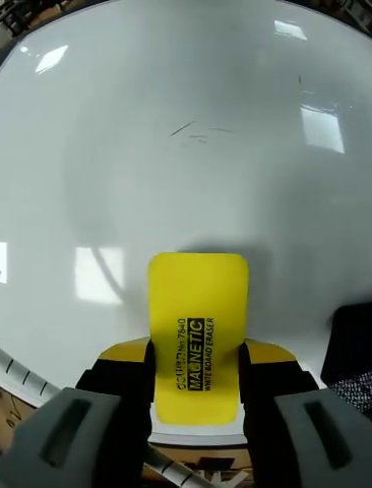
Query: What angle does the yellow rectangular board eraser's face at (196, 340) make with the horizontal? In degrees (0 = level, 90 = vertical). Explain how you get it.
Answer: Normal (right, down, forward): [-0.05, -0.07, -1.00]
Up: [-0.06, -0.01, -1.00]
Result: 3 deg.
